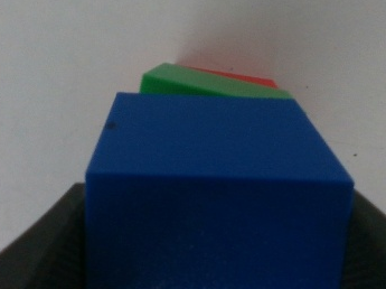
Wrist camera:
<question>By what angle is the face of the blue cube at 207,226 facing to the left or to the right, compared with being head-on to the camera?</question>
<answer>7 degrees right</answer>
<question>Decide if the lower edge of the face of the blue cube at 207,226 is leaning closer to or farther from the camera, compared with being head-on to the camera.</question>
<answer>Farther</answer>
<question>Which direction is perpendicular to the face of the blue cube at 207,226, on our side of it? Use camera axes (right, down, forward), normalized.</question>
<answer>(0.08, 0.31, -0.95)</answer>
